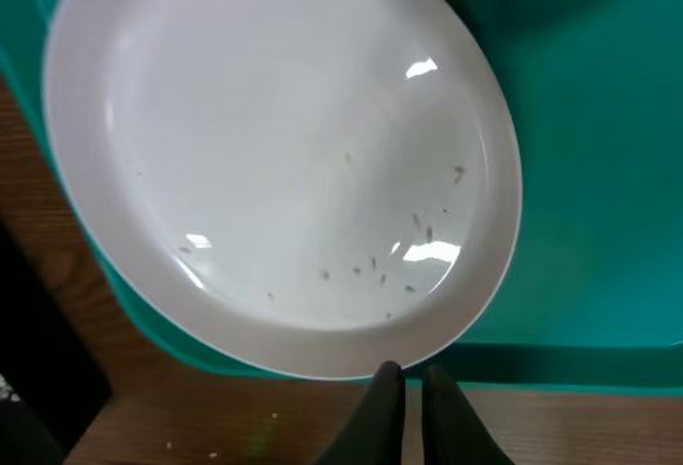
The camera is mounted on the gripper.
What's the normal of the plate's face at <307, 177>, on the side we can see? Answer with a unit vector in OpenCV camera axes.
(-0.32, 0.44, -0.84)
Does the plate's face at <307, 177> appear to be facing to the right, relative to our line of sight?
no
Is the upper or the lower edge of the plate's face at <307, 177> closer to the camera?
the upper edge
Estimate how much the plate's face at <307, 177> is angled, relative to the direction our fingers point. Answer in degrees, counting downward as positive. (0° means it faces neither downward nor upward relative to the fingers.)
1
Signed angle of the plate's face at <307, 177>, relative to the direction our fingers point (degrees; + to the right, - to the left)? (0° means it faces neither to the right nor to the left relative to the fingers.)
-10
